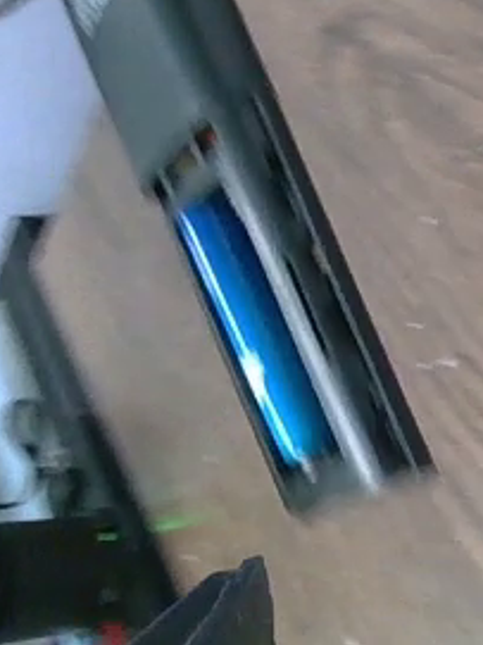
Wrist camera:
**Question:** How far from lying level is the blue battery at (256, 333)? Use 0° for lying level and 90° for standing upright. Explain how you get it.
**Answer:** Ends: upper (200, 199); lower (313, 464)
Axis, lower to upper (right, down, forward): (-0.37, -0.90, 0.25)
Up: (-0.85, -0.08, -0.52)
Result: 15°

